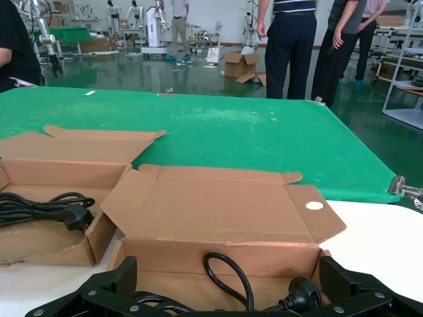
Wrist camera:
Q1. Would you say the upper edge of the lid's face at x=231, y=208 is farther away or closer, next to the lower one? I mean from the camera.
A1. farther away

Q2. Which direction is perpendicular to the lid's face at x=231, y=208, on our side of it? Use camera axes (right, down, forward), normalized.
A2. x=0.04, y=-0.93, z=-0.37

